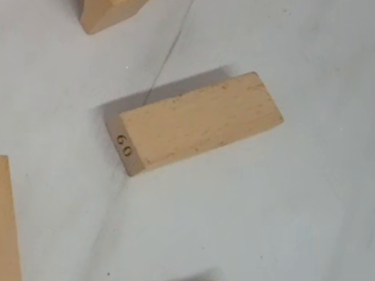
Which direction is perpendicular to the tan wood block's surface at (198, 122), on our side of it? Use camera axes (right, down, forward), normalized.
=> (0.49, -0.33, -0.80)
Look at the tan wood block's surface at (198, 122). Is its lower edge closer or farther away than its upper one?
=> Closer
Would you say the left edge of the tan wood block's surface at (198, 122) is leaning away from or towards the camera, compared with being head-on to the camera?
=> Towards
